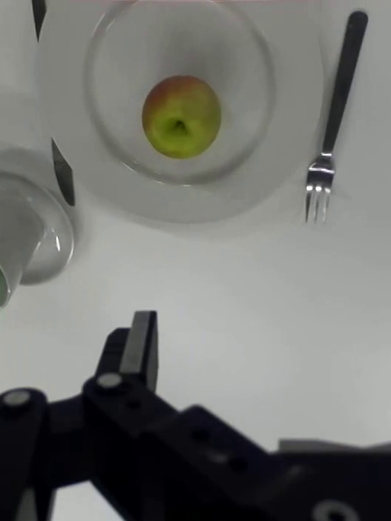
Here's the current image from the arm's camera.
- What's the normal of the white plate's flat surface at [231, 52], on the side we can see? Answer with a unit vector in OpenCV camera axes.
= x=-0.14, y=0.49, z=-0.86
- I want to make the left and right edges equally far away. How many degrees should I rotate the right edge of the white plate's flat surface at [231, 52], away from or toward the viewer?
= Turn it away from the viewer by 5°
